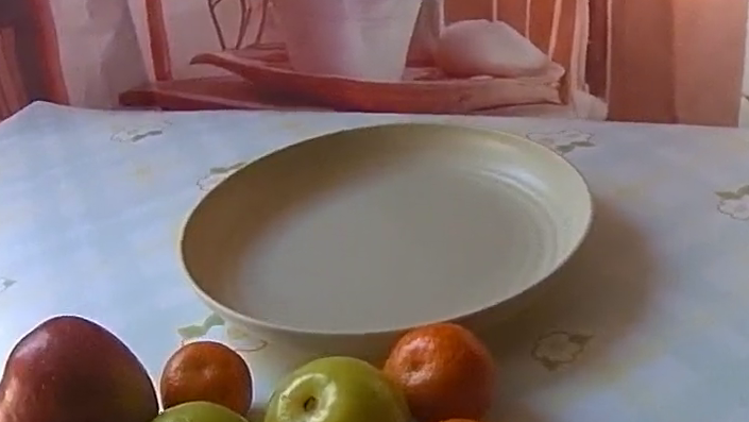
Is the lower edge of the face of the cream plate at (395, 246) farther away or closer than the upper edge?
closer
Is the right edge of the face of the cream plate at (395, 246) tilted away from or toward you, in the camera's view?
toward
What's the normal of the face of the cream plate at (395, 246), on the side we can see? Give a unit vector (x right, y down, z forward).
(-0.14, -0.86, -0.50)
